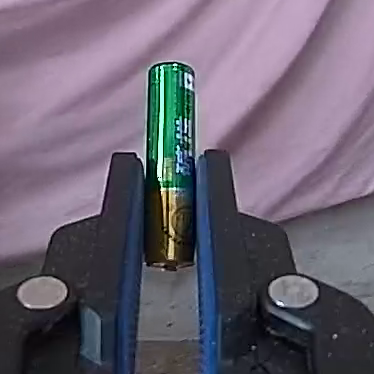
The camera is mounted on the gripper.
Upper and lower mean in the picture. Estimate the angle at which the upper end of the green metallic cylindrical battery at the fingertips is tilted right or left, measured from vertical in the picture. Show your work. Ends: upper (176, 62); lower (166, 269)
Result: Right by 3°.
